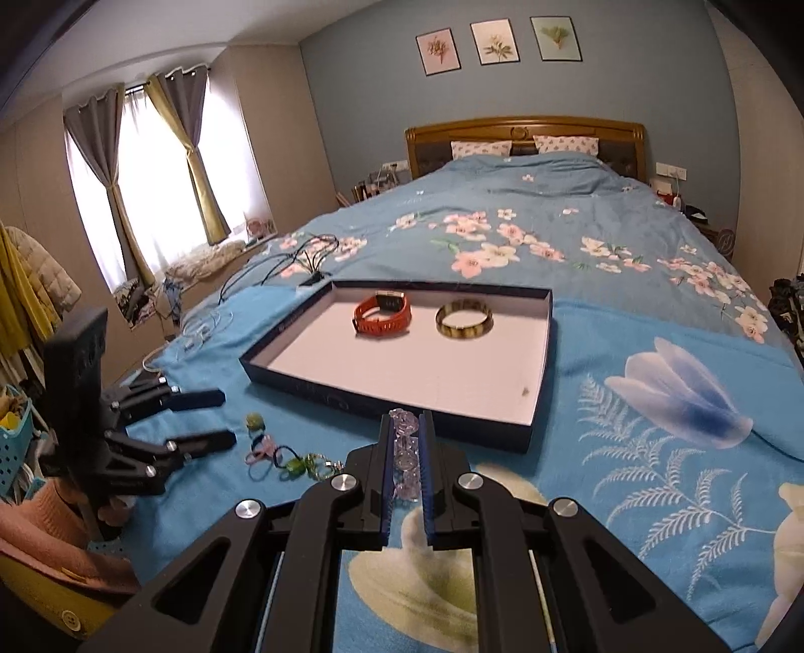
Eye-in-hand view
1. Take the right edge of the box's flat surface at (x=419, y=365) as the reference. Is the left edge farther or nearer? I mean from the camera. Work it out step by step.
Normal (right, down, forward): (-0.20, -0.81, -0.54)
Result: farther
